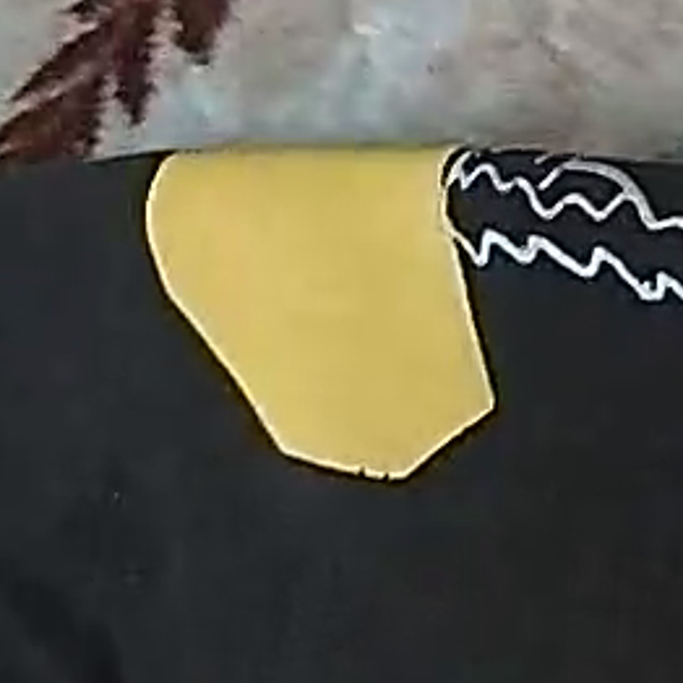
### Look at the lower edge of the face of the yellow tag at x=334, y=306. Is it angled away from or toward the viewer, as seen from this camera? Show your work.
Normal (right, down, forward): [-0.64, -0.29, -0.71]
Result: toward

